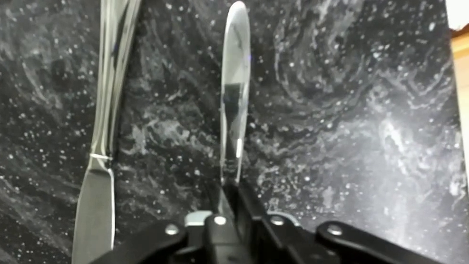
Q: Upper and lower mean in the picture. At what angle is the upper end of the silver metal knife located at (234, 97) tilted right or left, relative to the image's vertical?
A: right by 3 deg
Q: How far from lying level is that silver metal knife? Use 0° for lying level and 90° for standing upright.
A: 0 deg
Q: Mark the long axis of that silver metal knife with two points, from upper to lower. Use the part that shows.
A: (239, 1) and (230, 183)
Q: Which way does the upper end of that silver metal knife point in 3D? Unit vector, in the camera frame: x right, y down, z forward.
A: (0.04, -0.99, -0.16)
